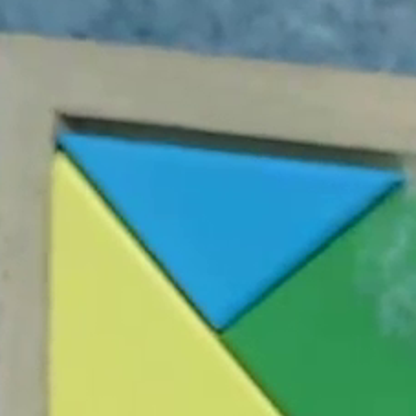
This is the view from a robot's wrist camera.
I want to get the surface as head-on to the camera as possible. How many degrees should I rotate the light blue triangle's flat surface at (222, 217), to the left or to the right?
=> turn it to the right by 16 deg
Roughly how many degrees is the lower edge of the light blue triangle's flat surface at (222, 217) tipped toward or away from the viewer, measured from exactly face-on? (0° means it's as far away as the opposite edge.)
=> 0 deg
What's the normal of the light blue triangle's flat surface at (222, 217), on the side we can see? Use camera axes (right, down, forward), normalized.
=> [-0.30, -0.01, -0.95]
